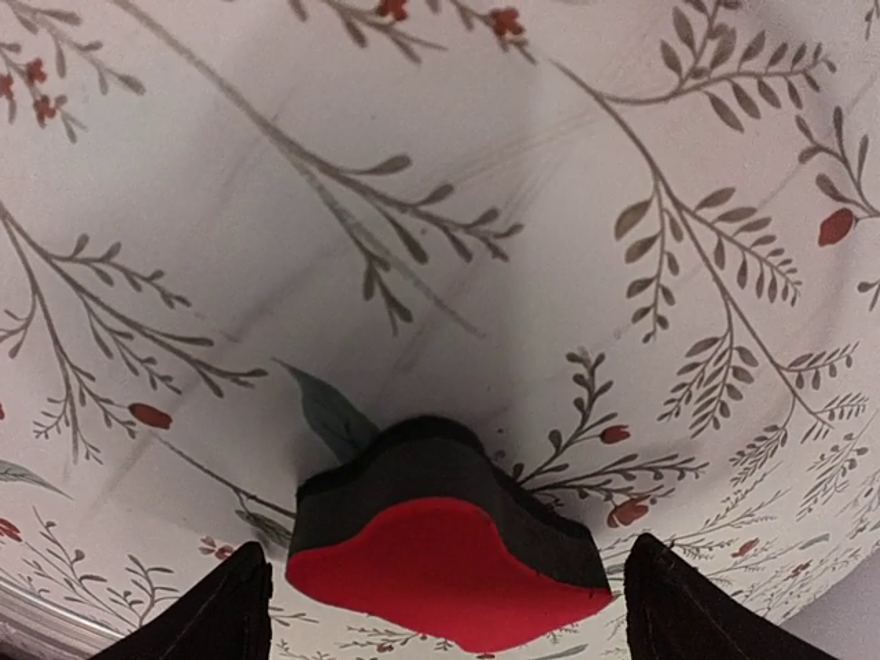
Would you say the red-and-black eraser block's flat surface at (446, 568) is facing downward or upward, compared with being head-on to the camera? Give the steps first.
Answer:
Normal (right, down, forward): [0.12, 0.50, -0.86]
Result: downward
